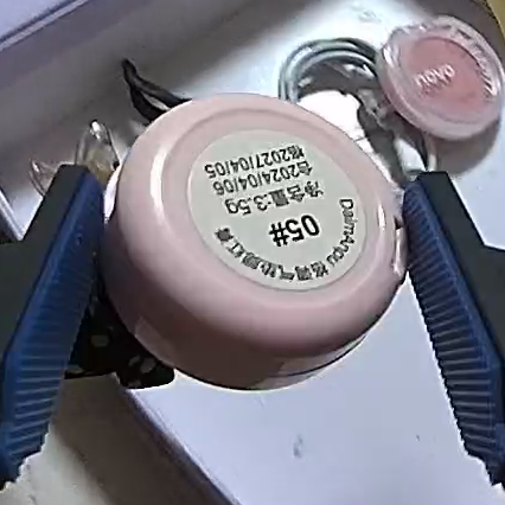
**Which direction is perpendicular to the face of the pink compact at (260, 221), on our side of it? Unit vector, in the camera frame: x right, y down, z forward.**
(0.29, -0.46, -0.84)

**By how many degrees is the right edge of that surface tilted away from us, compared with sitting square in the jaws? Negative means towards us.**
15

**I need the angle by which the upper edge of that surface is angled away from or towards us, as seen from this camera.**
away by 31 degrees

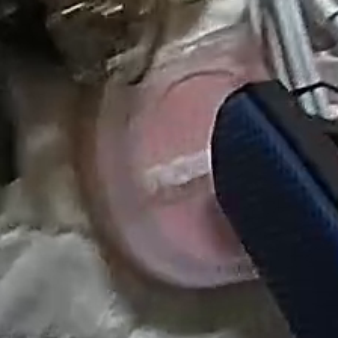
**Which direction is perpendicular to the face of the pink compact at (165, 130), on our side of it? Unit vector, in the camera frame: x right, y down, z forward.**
(0.42, -0.27, -0.87)

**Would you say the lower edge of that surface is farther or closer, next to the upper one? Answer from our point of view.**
closer

